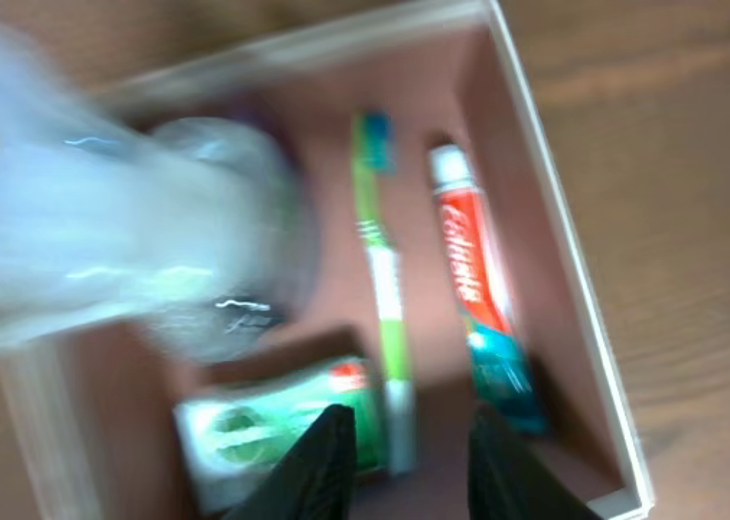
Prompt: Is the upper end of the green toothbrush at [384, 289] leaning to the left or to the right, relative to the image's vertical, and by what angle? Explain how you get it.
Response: Ends: upper [357, 114]; lower [412, 472]
Result: 9° left

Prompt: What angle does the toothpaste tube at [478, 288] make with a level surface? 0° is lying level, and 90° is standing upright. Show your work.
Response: Ends: upper [442, 146]; lower [516, 438]
Axis, lower to upper (right, down, forward): x=-0.23, y=-0.97, z=0.09
Up: x=-0.08, y=-0.04, z=-1.00
Result: 2°

